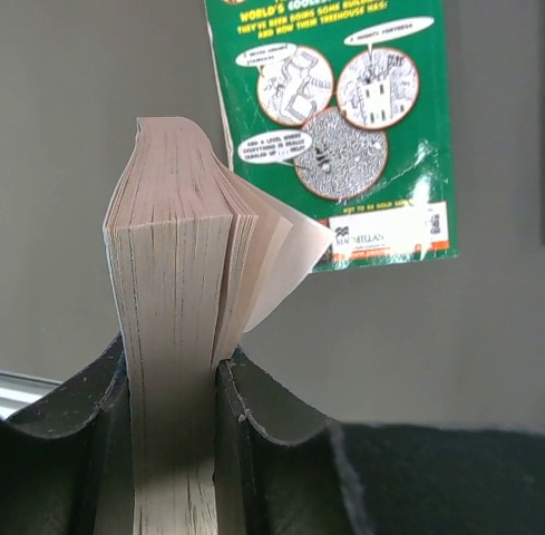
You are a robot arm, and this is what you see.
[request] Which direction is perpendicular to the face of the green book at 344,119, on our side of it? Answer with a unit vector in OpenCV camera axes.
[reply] x=-0.03, y=0.20, z=-0.98
